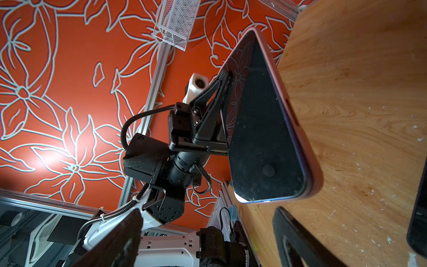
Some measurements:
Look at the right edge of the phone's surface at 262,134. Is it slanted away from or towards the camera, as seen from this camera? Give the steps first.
Normal (right, down, forward): [-0.90, -0.07, -0.43]
Result: towards
